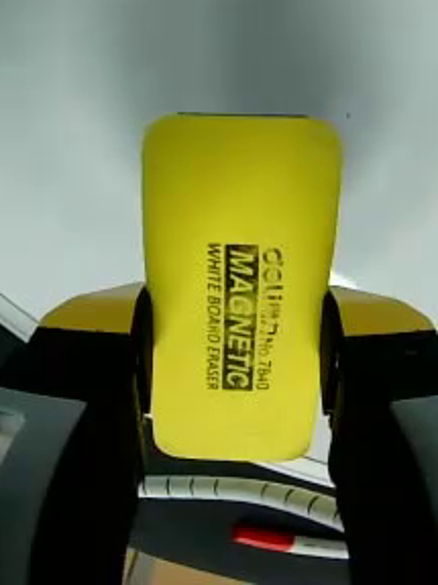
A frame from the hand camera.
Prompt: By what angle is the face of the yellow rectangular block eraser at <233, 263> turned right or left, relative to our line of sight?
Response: 1° left

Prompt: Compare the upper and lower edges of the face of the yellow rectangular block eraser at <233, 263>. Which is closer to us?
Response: upper

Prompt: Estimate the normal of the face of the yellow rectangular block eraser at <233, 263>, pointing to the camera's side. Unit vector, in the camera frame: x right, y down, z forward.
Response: x=-0.05, y=0.35, z=-0.94

